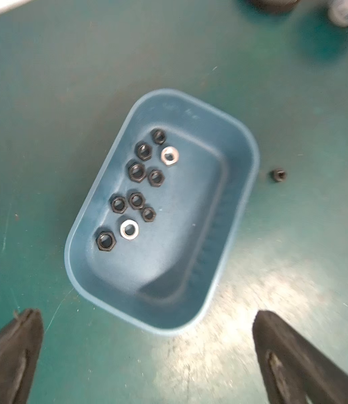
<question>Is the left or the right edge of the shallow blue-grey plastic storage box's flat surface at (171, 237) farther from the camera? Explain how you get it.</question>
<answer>Normal (right, down, forward): [0.18, -0.15, -0.97]
Result: Right</answer>
